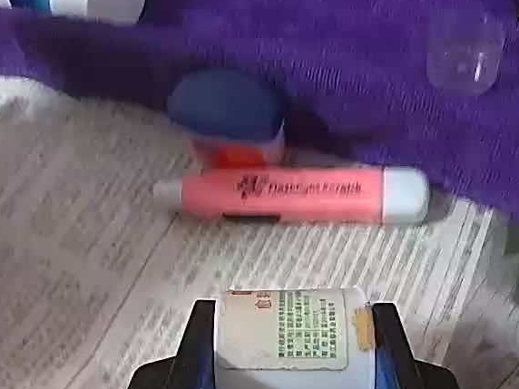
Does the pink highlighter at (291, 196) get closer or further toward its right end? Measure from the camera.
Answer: Closer.
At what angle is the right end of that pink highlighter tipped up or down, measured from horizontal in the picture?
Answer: Up by 1 deg.
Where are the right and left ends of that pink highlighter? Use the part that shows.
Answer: (428, 194) and (153, 197)
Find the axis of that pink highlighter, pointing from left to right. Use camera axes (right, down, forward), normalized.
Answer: (0.98, -0.01, -0.21)
